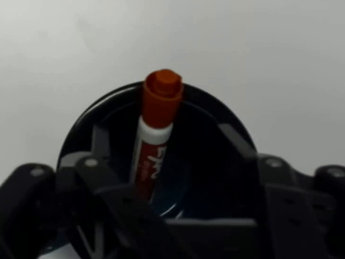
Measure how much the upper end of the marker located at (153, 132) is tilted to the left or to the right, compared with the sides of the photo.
12° right
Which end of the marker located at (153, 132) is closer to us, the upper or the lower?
upper
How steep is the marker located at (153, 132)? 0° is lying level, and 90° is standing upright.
48°
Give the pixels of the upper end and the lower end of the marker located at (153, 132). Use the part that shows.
(166, 69) and (139, 197)
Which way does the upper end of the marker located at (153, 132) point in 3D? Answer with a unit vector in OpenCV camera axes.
[0.18, -0.67, -0.72]
